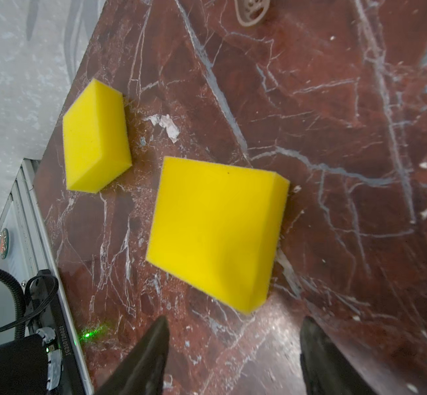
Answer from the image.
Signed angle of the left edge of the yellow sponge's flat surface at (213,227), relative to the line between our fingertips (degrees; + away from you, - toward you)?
32

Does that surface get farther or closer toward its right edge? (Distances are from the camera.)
closer

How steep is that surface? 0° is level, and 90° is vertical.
1°

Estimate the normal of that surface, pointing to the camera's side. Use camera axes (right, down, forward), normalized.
(-0.59, -0.10, -0.80)

